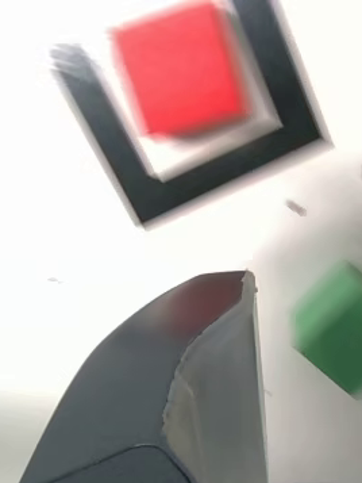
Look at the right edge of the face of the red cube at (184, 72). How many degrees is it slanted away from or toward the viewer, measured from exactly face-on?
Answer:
toward by 9°
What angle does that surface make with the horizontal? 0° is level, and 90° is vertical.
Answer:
2°
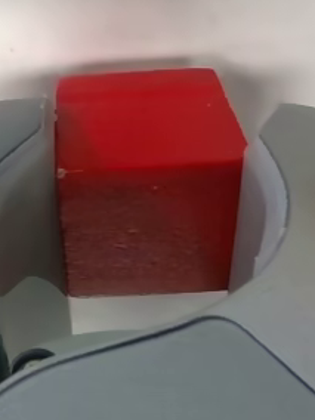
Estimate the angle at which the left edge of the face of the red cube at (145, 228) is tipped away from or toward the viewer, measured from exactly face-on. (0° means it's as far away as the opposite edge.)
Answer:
toward by 7°
